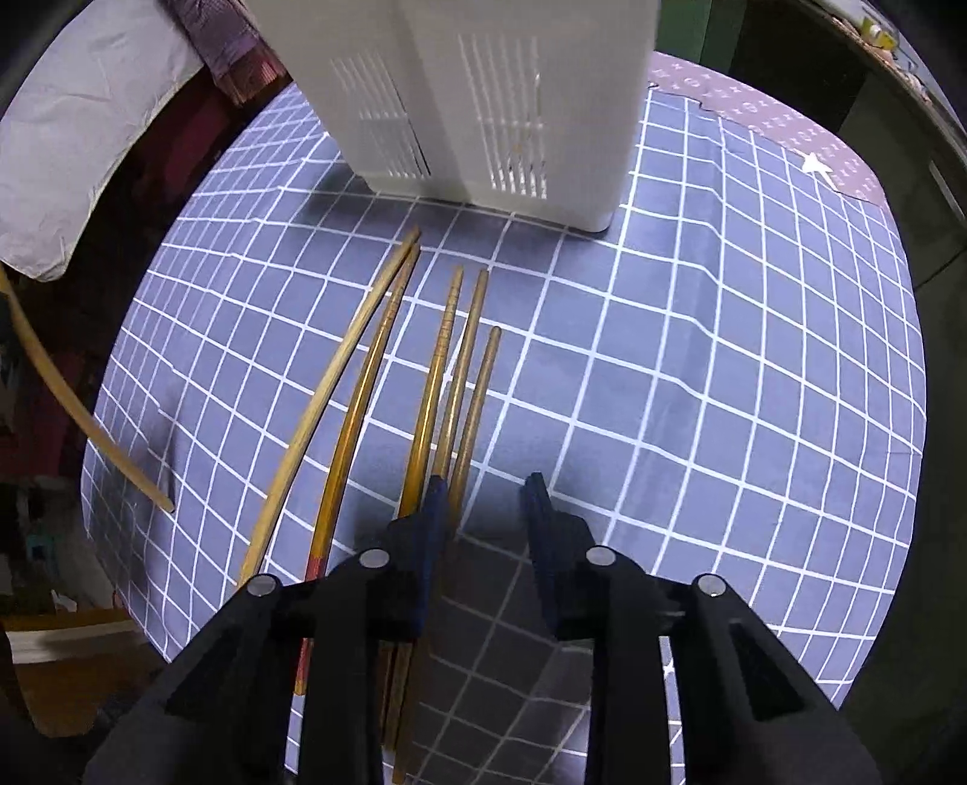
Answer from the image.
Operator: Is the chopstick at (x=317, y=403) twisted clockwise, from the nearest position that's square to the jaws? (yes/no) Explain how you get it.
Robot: Ends: upper (x=418, y=228); lower (x=244, y=588)
Axis, lower to upper (right, down, forward): x=0.45, y=-0.88, z=0.11
Fingers: x=-0.01, y=-0.24, z=0.97
Result: Yes.
